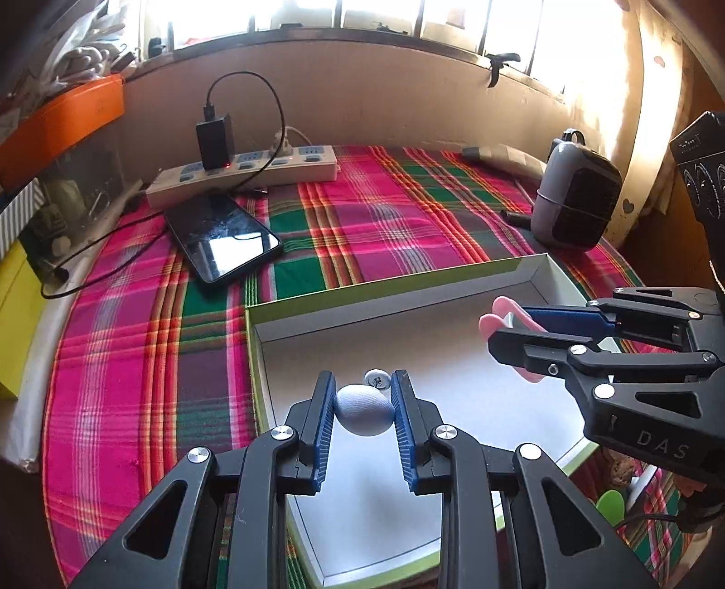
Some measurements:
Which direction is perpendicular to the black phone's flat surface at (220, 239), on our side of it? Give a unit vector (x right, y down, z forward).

[0.09, -0.66, -0.75]

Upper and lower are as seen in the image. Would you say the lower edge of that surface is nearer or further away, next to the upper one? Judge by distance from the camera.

Nearer.

